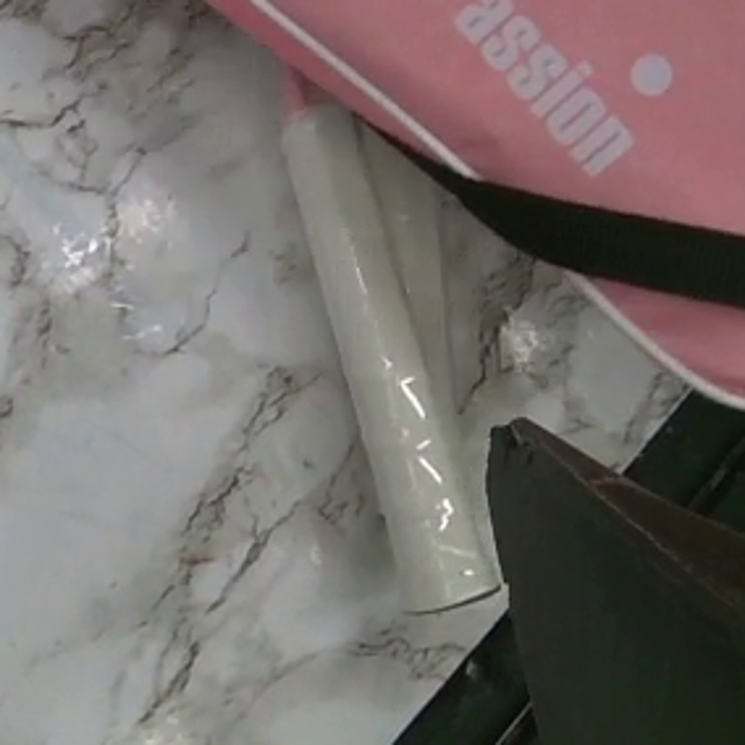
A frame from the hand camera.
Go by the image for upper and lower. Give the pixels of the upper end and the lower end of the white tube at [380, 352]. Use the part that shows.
[305, 108] and [458, 605]
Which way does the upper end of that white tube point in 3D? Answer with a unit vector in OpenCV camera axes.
x=-0.29, y=-0.95, z=0.11
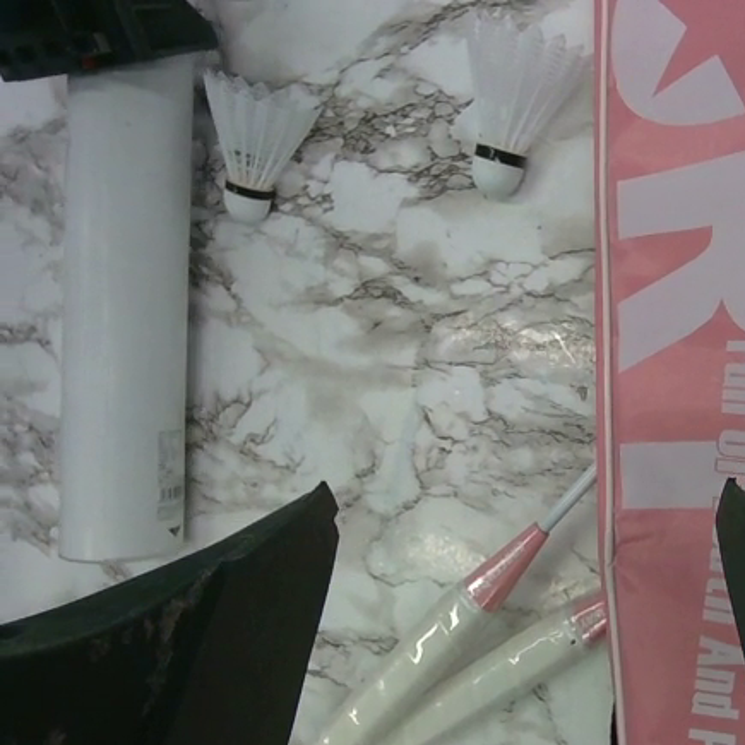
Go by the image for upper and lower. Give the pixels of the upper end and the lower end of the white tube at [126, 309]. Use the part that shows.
[137, 40] and [116, 560]
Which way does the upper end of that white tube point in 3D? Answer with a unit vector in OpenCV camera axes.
x=0.07, y=-1.00, z=-0.02
